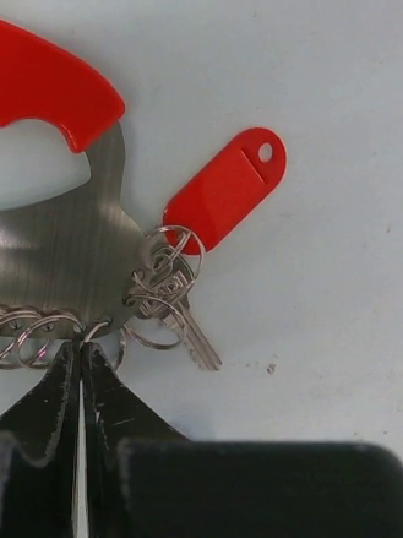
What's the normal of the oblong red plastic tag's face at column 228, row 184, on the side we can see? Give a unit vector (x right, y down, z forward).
x=0.50, y=0.15, z=-0.85
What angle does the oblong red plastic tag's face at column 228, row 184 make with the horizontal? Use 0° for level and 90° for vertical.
5°
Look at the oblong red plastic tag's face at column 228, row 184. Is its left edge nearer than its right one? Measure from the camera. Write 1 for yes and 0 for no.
1
